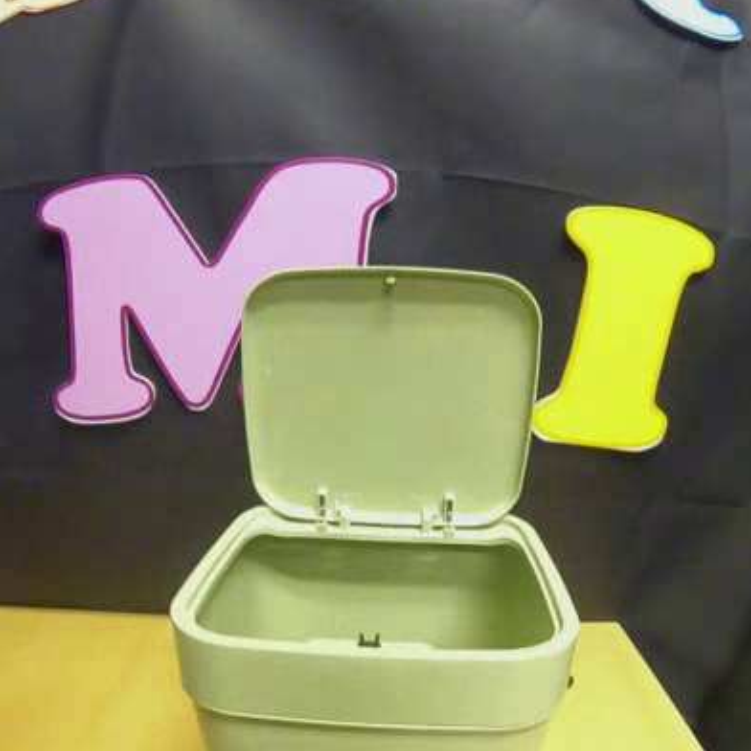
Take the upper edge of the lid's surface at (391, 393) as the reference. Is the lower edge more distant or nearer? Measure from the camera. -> more distant
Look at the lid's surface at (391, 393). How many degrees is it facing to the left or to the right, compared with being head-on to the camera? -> 2° to the left
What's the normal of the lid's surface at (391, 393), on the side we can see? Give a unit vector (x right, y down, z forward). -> (-0.06, 0.20, -0.98)
